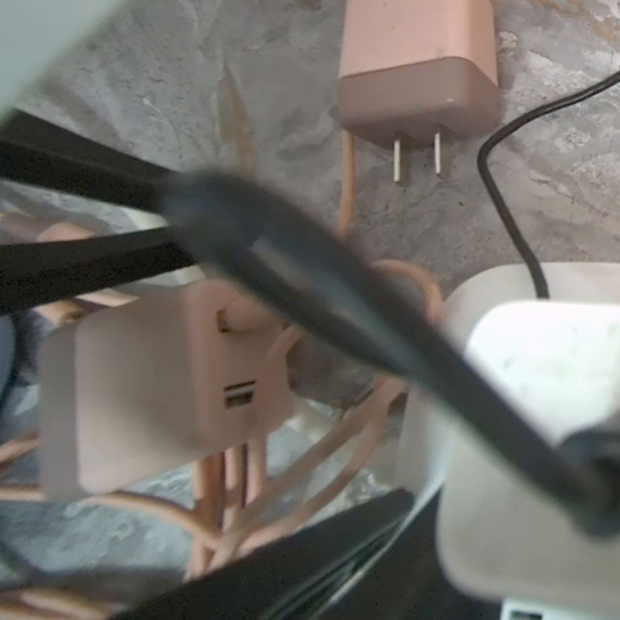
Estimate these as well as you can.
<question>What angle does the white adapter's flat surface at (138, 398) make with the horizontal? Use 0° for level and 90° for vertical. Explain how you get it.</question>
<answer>Normal (right, down, forward): x=-0.62, y=0.00, z=-0.78
Up: x=-0.65, y=-0.06, z=-0.76
Result: 4 deg</answer>
